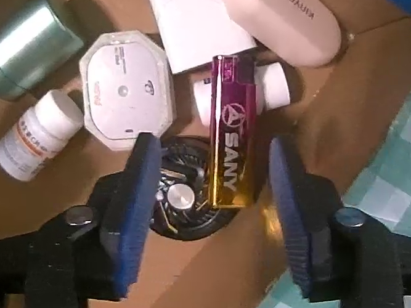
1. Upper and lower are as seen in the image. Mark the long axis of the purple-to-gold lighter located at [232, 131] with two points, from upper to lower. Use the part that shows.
[236, 54] and [229, 208]
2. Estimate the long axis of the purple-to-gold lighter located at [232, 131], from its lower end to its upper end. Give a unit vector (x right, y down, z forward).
[0.04, -0.98, -0.17]
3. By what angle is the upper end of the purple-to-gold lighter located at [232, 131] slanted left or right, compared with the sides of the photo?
Right by 3 deg.
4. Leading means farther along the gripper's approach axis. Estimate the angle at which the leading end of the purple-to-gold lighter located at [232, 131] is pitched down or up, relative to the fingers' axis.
Up by 70 deg.
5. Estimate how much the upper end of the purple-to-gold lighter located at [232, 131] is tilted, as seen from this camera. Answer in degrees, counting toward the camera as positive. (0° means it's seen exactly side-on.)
7
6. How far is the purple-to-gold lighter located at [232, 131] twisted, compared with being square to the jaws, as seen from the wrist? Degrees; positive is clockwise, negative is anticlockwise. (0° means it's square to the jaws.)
2
